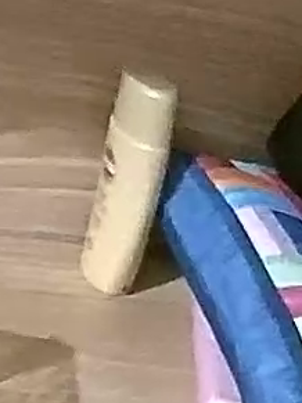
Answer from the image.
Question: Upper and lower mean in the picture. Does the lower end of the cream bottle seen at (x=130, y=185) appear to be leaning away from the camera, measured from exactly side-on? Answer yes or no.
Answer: Yes

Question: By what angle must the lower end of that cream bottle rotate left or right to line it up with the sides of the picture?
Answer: Turn it 12 deg right

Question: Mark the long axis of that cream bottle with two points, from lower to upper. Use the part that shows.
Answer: (x=104, y=293) and (x=150, y=76)

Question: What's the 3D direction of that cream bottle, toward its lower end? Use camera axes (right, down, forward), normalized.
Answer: x=-0.23, y=0.88, z=0.42

